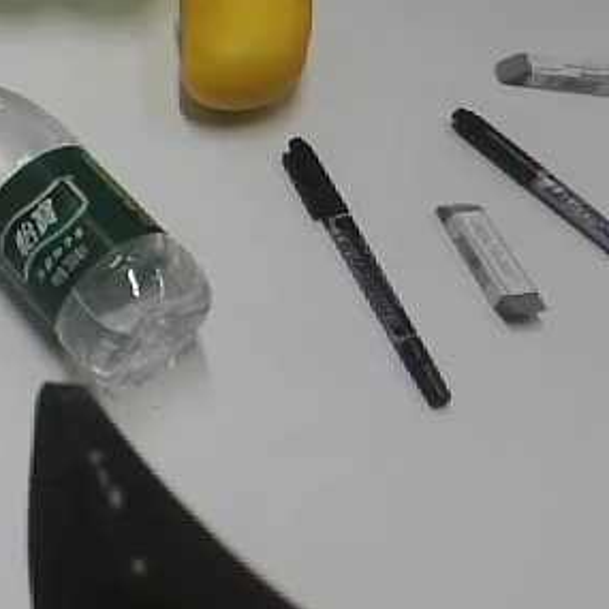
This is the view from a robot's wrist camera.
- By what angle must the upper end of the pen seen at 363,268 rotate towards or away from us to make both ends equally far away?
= Turn it towards us by 30 degrees.
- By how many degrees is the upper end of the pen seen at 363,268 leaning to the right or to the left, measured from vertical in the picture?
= To the left by 30 degrees.
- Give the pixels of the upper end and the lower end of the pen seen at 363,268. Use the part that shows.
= 289,141 and 443,405
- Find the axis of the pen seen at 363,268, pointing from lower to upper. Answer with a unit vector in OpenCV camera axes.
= [-0.38, -0.79, 0.48]
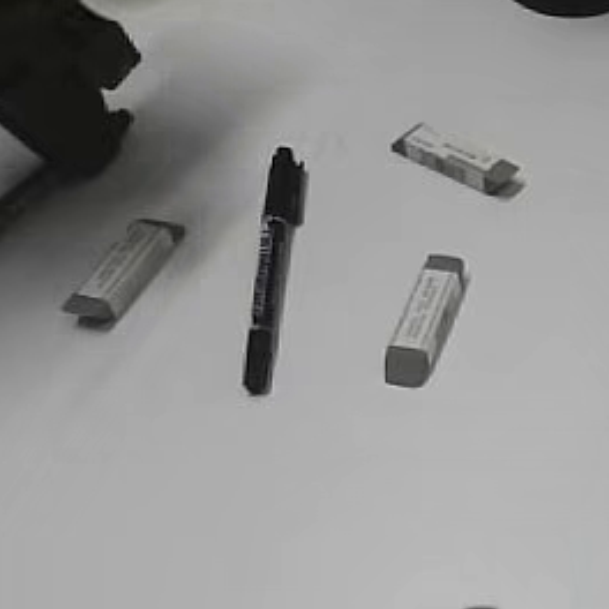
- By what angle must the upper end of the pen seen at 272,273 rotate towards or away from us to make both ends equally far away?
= Turn it towards us by 46 degrees.
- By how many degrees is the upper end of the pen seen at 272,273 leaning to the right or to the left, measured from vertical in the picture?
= To the right by 9 degrees.
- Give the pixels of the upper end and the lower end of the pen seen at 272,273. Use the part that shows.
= 291,149 and 253,395
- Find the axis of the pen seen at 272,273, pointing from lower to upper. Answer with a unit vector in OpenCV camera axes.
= [0.10, -0.71, 0.69]
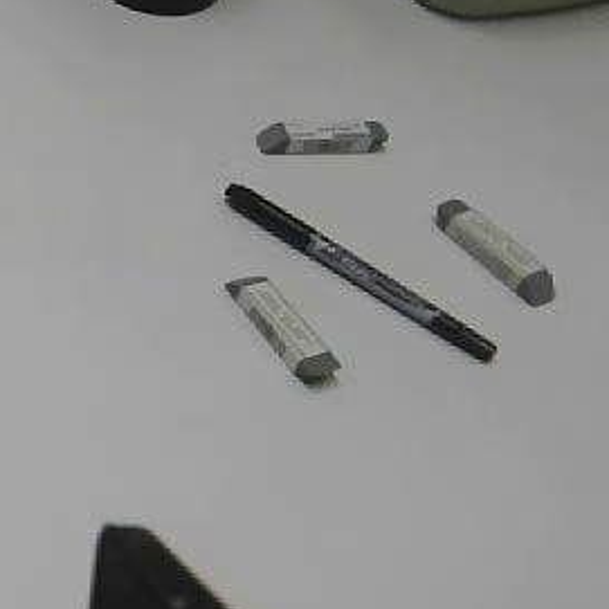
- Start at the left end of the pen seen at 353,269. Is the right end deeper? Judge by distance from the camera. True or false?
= False.
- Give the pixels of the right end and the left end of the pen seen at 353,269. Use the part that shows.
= 493,355 and 225,190
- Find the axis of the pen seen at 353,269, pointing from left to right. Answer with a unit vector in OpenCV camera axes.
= [0.80, 0.56, -0.21]
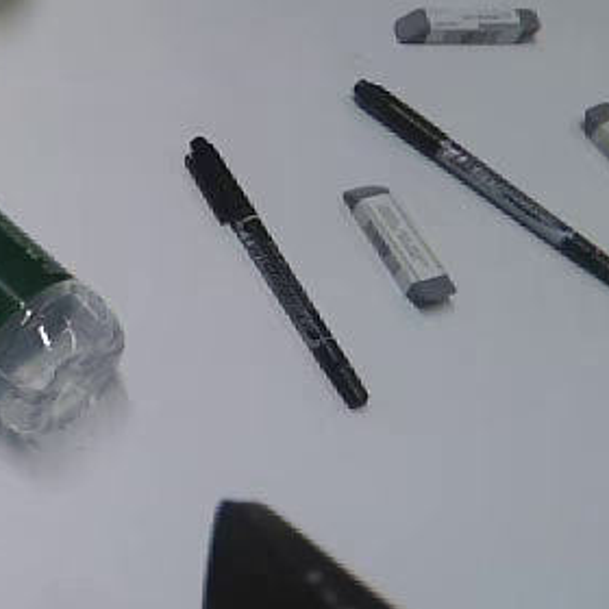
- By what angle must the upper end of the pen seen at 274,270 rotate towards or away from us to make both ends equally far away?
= Turn it towards us by 25 degrees.
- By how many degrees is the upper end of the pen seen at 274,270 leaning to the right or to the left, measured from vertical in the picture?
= To the left by 33 degrees.
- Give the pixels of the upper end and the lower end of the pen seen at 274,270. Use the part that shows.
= 191,141 and 361,406
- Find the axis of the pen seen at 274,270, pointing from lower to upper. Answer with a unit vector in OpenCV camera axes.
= [-0.48, -0.79, 0.38]
